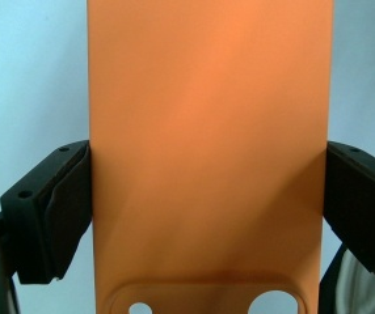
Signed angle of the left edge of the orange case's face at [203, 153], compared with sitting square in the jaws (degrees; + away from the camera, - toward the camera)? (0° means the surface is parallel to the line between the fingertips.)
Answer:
-1
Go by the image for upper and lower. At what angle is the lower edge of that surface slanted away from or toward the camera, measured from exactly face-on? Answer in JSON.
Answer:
{"direction": "away", "degrees": 5}
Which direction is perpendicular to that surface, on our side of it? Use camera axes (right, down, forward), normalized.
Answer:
[0.02, 0.09, -1.00]
